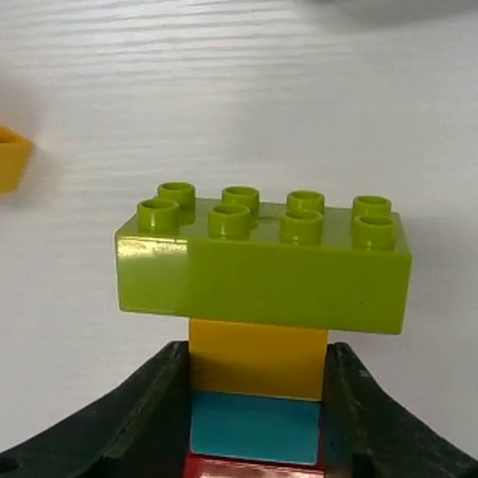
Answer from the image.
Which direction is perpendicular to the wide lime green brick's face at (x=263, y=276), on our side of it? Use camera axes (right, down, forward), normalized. [-0.14, 0.29, -0.95]
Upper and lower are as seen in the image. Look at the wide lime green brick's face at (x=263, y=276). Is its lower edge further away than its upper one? Yes
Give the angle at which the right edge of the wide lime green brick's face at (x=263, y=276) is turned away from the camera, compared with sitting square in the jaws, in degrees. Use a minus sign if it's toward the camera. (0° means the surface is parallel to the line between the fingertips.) -5
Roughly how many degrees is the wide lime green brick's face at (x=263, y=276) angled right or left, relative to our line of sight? 7 degrees left
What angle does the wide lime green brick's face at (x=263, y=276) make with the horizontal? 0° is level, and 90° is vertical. 6 degrees
